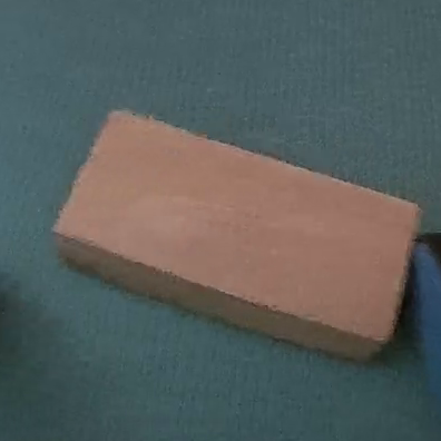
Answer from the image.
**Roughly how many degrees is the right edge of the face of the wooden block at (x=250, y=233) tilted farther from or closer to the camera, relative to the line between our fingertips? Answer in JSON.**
{"direction": "closer", "degrees": 2}

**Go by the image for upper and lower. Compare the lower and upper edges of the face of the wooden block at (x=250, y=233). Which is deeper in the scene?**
the upper edge

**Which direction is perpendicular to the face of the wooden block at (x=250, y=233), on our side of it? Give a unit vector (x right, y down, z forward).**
(0.00, -0.37, -0.93)

